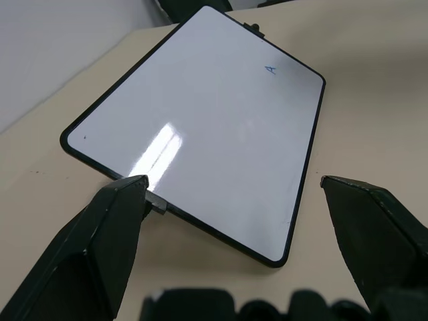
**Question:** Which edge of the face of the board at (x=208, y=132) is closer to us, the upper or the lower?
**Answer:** Lower.

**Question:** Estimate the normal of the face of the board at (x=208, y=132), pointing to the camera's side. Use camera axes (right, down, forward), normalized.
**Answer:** (0.35, -0.47, -0.81)

